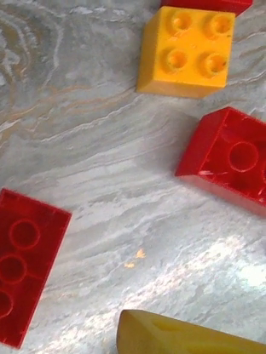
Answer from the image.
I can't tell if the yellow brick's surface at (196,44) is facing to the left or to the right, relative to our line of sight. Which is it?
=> To the right.
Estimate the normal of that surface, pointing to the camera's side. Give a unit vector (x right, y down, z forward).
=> x=0.32, y=-0.01, z=-0.95
